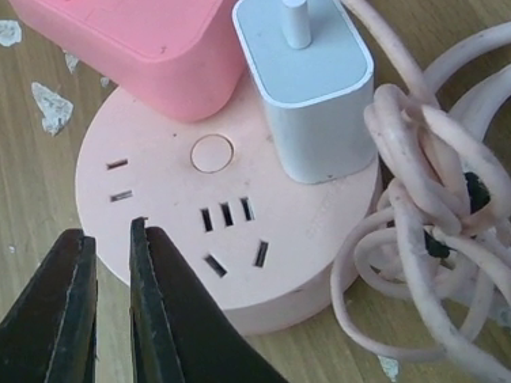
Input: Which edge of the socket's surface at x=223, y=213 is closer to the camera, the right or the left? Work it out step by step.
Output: Normal (right, down, forward): x=-0.19, y=-0.40, z=-0.90
Result: The right edge.
